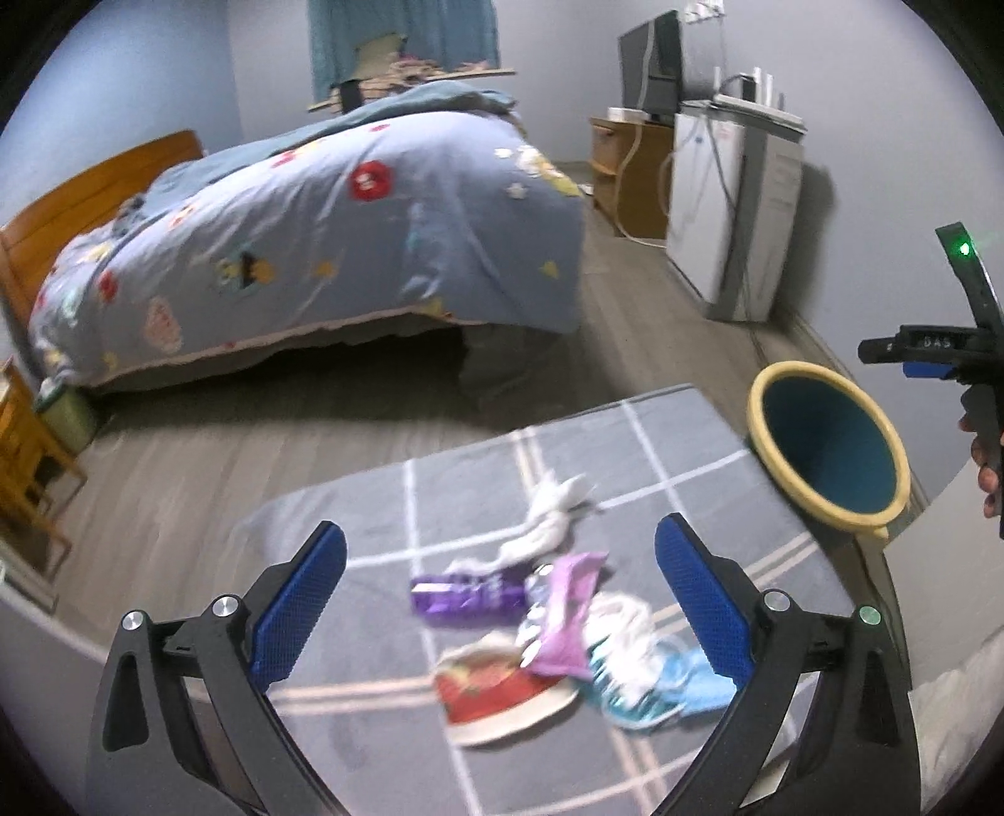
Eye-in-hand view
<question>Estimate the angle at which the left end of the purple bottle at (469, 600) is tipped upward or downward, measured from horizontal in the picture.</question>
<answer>1 degree upward</answer>
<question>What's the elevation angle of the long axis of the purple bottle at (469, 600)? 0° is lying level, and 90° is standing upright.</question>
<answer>5 degrees</answer>
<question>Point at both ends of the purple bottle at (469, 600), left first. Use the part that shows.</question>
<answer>(410, 597) and (528, 600)</answer>
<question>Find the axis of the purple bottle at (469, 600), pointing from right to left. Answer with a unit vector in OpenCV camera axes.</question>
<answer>[-1.00, 0.00, -0.01]</answer>
